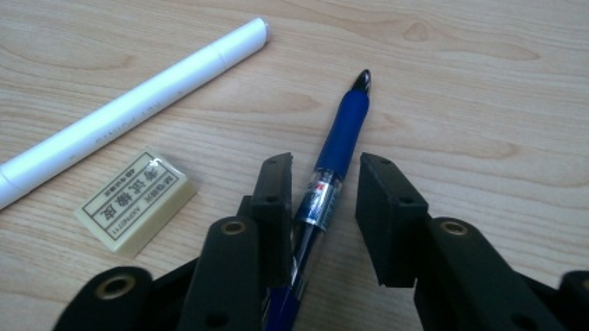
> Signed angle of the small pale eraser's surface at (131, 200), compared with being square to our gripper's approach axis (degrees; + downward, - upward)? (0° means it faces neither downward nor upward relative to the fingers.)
-43
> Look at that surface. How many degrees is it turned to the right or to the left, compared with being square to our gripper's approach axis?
Right by 3 degrees
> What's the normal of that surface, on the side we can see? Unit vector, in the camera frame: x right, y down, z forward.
x=0.04, y=-0.43, z=-0.90
